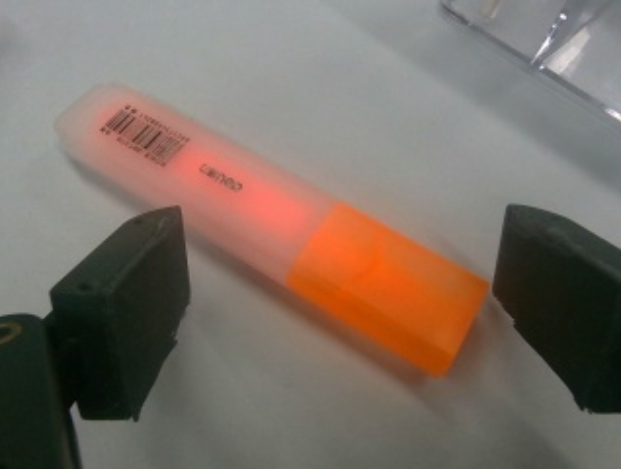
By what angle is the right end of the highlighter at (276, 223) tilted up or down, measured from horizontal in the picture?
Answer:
31° down.
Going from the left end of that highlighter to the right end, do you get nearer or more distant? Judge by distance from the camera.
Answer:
Nearer.
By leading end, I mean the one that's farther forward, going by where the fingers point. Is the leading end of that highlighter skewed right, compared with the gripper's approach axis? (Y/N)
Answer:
N
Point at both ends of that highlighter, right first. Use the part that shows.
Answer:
(465, 338) and (70, 98)
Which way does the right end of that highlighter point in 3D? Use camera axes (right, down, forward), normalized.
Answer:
[0.82, 0.49, -0.29]
